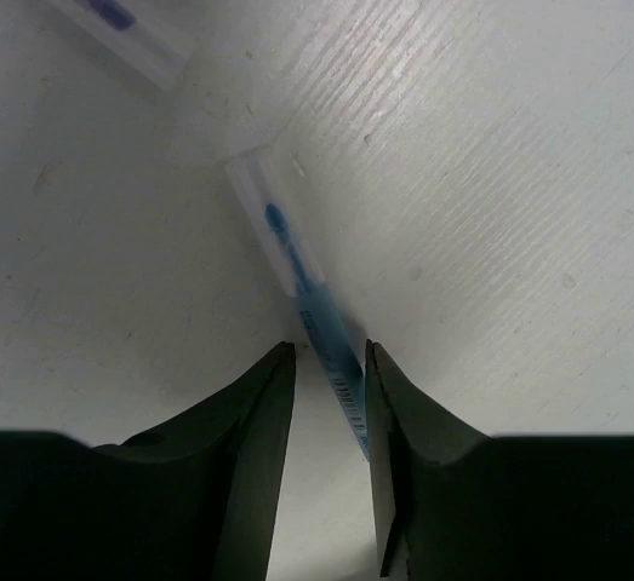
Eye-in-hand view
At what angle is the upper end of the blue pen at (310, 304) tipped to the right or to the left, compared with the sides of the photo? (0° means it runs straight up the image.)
to the left by 25 degrees
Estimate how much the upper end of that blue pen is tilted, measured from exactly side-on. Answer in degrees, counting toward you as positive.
25
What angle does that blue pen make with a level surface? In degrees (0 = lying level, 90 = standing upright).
8 degrees
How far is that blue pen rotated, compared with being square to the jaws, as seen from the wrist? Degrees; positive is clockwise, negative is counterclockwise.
-24
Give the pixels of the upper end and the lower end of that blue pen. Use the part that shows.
(241, 155) and (379, 451)
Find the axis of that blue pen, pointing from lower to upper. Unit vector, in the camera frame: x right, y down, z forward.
(-0.39, -0.85, -0.36)
